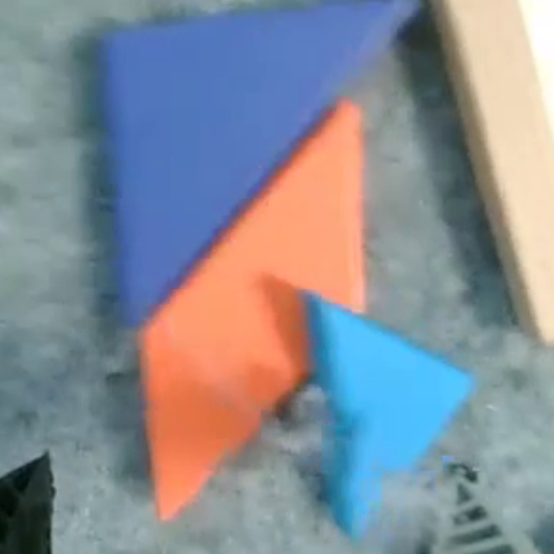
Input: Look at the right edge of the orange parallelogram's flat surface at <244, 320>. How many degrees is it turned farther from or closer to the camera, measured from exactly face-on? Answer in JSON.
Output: {"direction": "farther", "degrees": 3}
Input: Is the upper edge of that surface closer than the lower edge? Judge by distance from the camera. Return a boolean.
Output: True
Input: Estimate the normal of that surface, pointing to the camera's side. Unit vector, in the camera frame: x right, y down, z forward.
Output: [0.08, 0.15, -0.99]
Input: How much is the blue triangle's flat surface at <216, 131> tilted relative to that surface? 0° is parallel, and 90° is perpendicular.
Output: 3 deg.
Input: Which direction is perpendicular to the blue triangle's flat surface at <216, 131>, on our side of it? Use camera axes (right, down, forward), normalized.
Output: [0.04, 0.12, -0.99]
